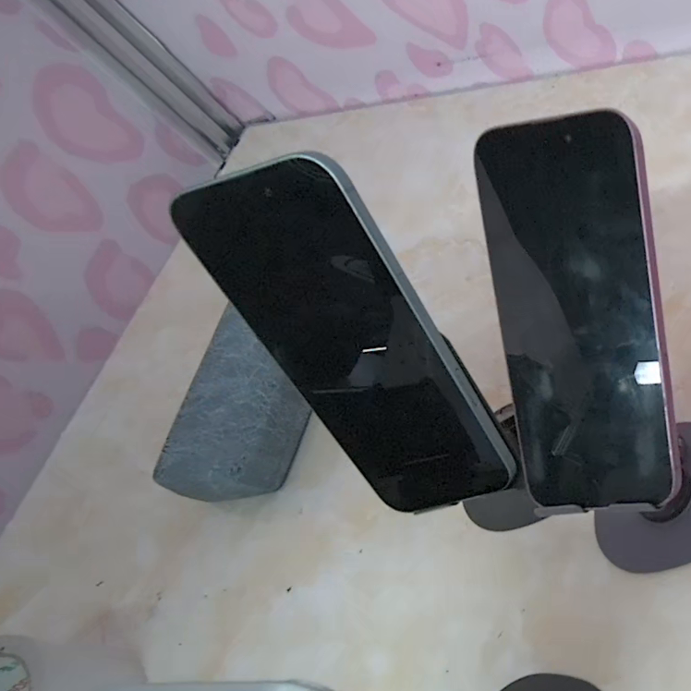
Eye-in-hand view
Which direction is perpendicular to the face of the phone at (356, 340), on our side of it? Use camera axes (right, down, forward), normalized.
x=-0.49, y=0.42, z=-0.76
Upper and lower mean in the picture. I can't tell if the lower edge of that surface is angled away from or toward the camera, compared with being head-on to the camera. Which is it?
Away.
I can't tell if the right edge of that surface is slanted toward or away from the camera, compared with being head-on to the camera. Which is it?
Toward.
